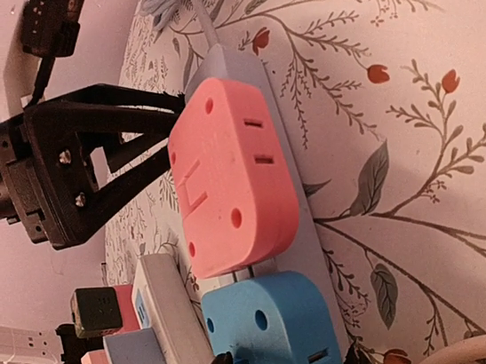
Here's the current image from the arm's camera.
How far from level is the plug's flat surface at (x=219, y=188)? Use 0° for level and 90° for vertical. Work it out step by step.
Normal (right, down, forward): [-0.82, 0.00, -0.57]
Up: [-0.83, -0.02, -0.56]
Result: 1°
